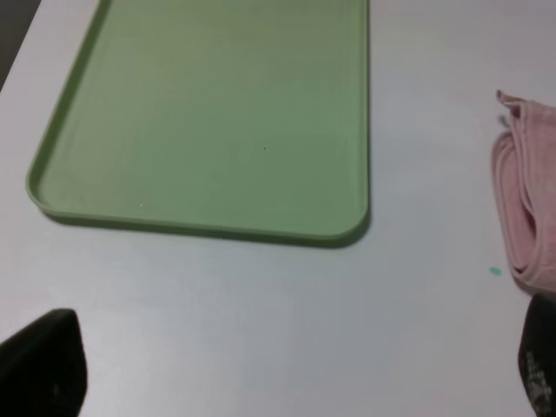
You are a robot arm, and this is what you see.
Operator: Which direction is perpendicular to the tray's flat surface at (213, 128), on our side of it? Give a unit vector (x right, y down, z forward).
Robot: x=0.04, y=-0.54, z=-0.84
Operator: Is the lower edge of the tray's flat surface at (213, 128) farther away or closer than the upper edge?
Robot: Closer
